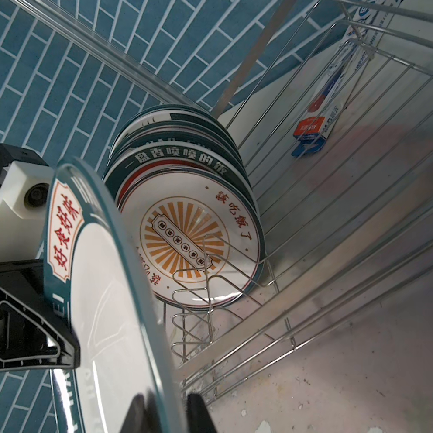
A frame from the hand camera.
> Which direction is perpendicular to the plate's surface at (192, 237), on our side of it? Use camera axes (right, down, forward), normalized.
x=-0.15, y=0.33, z=-0.93
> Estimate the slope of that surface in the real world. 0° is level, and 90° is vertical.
67 degrees
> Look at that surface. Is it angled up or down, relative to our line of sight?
down
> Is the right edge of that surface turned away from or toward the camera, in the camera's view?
toward the camera
